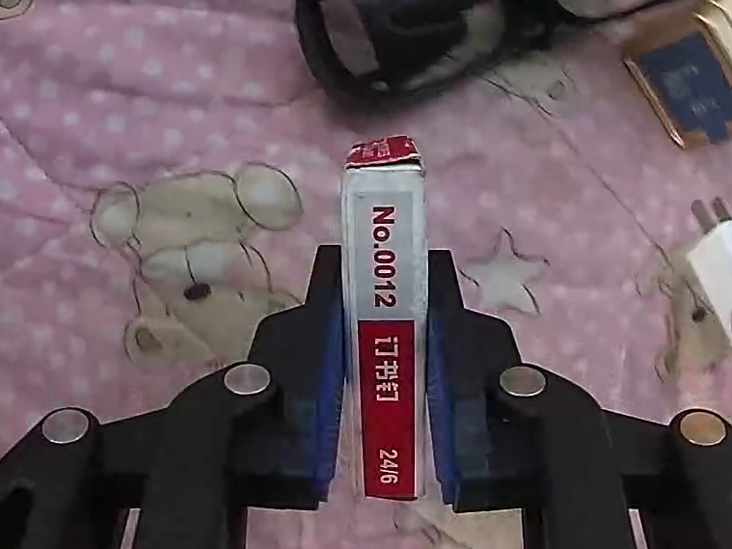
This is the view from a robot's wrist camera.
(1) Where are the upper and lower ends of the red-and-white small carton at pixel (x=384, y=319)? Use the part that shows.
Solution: (x=378, y=137) and (x=391, y=500)
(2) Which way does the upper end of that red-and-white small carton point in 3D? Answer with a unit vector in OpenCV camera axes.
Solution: (-0.04, -0.97, -0.25)
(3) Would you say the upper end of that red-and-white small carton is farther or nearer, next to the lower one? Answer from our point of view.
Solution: Nearer.
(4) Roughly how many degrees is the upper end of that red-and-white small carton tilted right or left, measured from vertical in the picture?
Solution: Left by 2 degrees.
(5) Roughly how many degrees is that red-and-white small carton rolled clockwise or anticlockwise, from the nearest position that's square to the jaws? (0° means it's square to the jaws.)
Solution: Anticlockwise by 2 degrees.
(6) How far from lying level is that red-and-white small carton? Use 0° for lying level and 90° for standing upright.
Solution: 9 degrees.
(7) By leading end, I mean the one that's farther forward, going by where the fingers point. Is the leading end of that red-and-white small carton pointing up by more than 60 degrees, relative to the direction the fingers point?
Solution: Yes.
